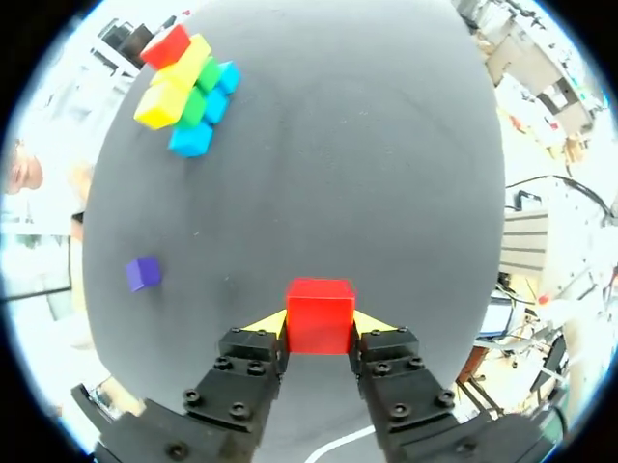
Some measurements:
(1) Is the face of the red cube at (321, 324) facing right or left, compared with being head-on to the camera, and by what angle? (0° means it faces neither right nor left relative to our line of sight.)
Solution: Left by 1 deg
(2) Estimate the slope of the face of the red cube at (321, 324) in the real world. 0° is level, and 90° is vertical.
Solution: 2 deg
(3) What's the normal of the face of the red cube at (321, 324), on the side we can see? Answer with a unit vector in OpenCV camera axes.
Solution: (-0.07, -0.03, -1.00)
